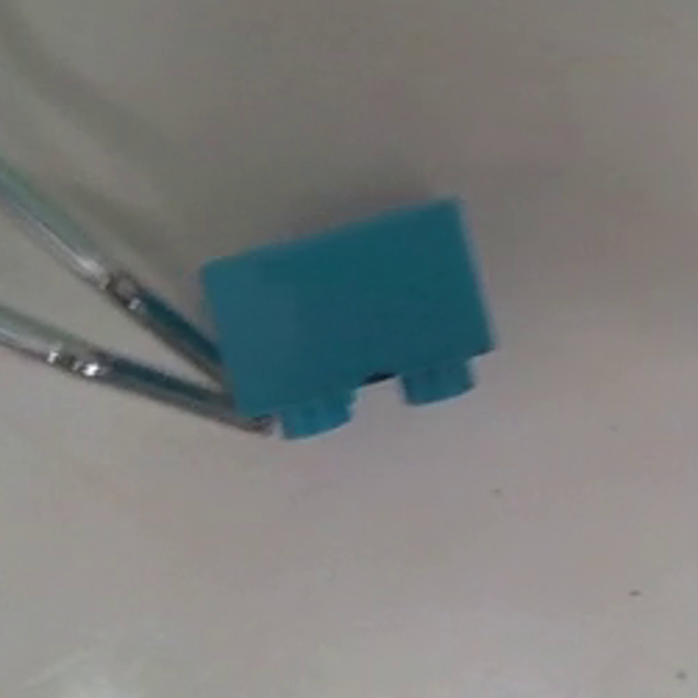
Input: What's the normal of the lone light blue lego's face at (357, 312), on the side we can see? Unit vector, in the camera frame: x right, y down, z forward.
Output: (-0.01, 0.10, -0.99)
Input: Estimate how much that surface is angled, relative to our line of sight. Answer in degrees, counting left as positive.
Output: 0
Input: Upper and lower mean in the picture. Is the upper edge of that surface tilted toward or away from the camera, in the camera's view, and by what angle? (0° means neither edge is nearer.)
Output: toward by 4 deg
